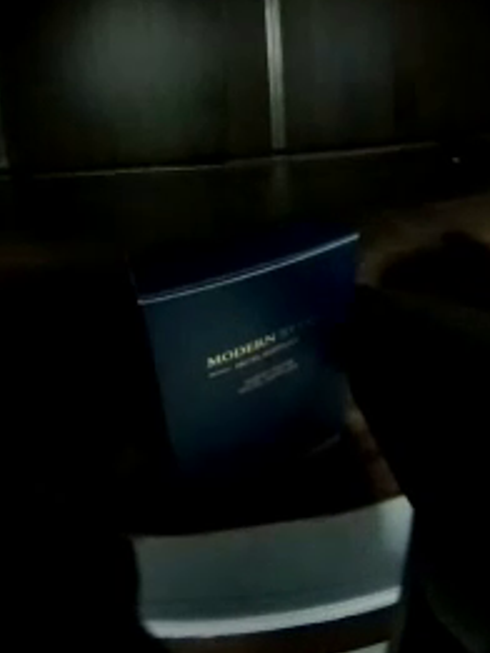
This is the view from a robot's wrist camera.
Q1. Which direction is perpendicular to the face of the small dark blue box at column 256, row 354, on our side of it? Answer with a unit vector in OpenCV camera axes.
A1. (0.42, 0.59, -0.69)

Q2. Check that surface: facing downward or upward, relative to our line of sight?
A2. down

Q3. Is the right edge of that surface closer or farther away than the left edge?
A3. farther away

